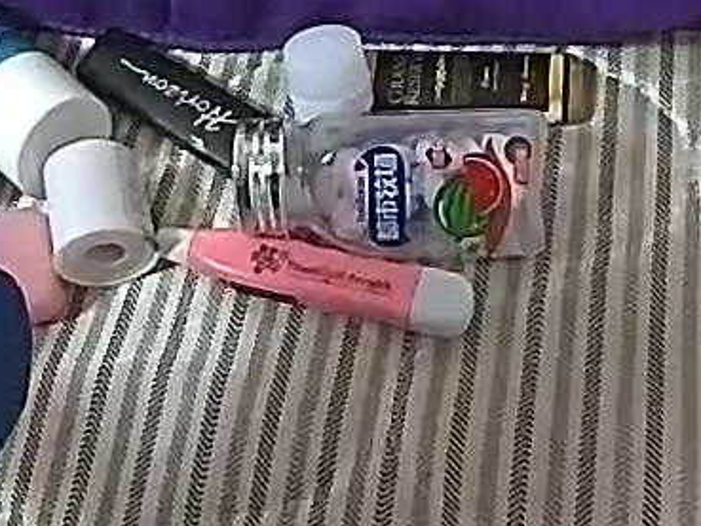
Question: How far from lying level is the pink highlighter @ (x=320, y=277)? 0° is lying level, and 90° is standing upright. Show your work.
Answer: Ends: left (x=166, y=241); right (x=475, y=309)
Axis, right to left (right, down, forward): x=-0.95, y=-0.20, z=0.24
Up: x=-0.14, y=-0.47, z=-0.87
Result: 1 deg

